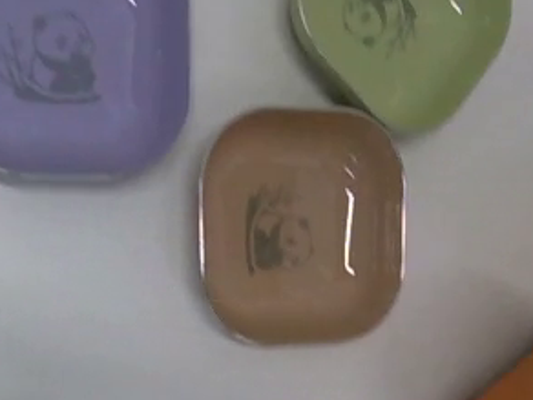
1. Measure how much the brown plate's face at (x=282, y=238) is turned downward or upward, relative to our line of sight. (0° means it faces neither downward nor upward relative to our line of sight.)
3° upward
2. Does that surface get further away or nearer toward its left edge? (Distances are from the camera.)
nearer
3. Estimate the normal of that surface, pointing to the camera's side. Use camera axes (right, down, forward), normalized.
[0.48, -0.09, -0.87]
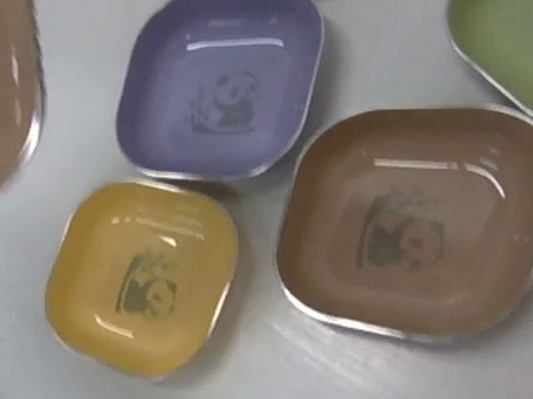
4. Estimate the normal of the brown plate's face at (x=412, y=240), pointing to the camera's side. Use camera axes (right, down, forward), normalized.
[-0.22, -0.29, -0.93]
